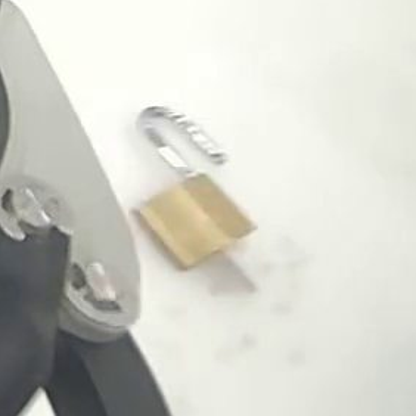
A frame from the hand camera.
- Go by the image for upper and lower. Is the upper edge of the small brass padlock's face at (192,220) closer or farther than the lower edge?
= Farther.
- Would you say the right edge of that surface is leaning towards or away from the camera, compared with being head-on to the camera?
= Away.
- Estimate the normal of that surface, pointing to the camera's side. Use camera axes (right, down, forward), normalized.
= [0.43, -0.45, -0.78]
